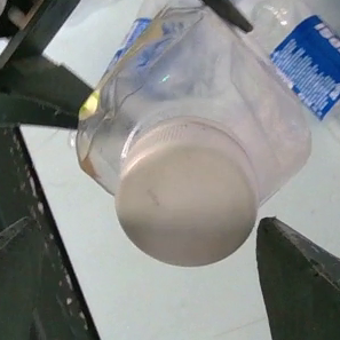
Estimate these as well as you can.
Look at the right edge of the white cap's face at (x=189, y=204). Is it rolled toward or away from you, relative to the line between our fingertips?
toward
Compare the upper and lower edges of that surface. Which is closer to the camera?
upper
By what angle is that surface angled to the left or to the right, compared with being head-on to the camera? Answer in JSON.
{"direction": "left", "degrees": 5}
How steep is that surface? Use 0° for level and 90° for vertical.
29 degrees
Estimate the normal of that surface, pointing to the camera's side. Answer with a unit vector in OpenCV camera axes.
(-0.11, 0.24, -0.96)
